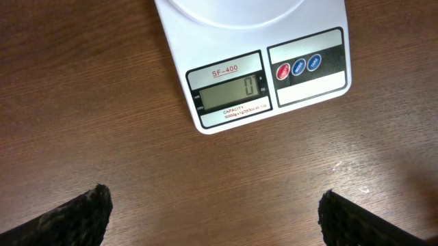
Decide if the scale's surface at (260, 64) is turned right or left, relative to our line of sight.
right
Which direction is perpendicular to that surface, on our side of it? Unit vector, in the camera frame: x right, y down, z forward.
x=0.08, y=0.29, z=-0.95
